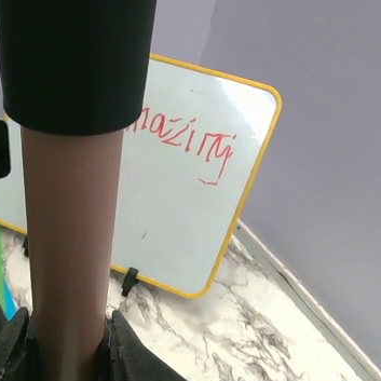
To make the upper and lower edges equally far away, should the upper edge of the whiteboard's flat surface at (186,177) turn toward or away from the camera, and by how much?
turn it toward the camera by 6°
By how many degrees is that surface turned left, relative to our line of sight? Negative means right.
4
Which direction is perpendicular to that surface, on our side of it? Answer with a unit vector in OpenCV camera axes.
[-0.05, -0.08, -1.00]
